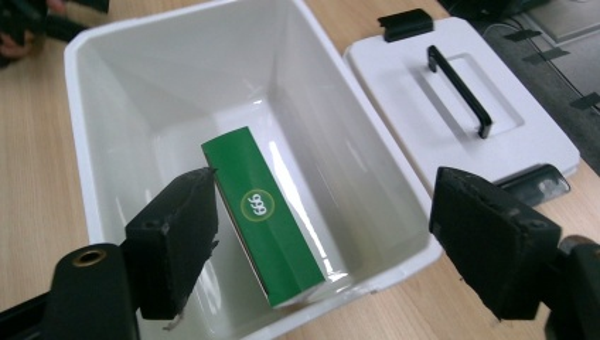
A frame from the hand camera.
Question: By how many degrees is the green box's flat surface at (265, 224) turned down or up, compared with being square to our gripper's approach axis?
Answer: 44 deg up

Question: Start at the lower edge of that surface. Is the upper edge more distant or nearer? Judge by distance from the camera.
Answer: more distant

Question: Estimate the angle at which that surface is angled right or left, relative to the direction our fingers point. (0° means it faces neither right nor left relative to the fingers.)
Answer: 1 deg right

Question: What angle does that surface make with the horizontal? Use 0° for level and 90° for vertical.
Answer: 1 deg

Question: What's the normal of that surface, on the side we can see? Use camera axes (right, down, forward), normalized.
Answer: x=0.02, y=-0.43, z=-0.90

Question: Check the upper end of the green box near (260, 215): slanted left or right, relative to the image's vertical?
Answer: left

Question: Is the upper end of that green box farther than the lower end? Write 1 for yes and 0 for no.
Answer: 1

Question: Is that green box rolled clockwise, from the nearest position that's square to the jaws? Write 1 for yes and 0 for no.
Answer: 0

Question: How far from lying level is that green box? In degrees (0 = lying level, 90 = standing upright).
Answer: 1 deg

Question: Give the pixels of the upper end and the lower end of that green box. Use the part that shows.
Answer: (225, 134) and (298, 300)

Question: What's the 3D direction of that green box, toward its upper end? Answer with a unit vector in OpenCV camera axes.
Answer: x=-0.43, y=-0.82, z=0.38

